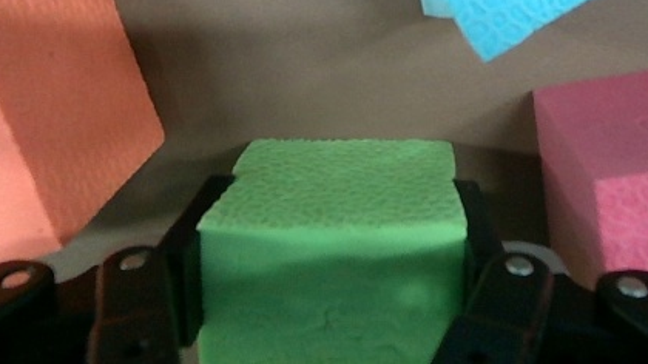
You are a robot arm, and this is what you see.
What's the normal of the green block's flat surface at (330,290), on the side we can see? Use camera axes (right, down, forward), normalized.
x=-0.11, y=0.37, z=-0.92
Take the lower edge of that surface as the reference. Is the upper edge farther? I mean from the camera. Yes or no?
no
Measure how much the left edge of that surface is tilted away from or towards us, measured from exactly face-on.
away from us by 6 deg
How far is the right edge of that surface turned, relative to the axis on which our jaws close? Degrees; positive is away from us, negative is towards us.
-1
